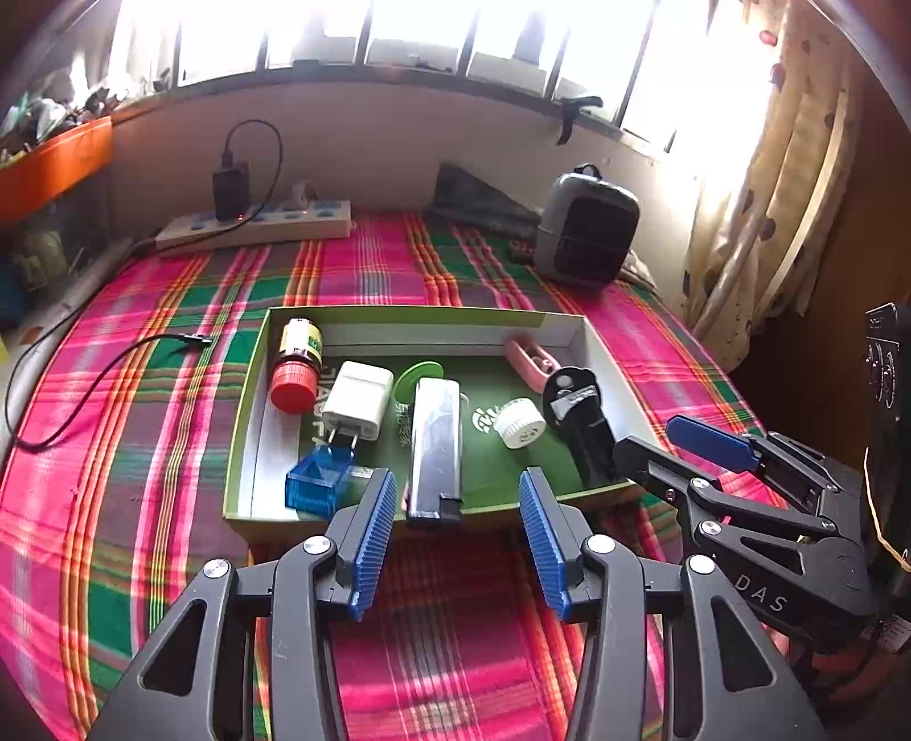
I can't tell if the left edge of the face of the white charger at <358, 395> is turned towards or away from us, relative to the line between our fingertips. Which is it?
Towards.
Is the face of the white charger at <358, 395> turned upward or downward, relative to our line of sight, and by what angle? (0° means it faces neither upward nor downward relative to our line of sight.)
38° up.
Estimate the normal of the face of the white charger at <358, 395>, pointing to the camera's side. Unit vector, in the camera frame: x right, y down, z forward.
[0.18, -0.67, -0.72]
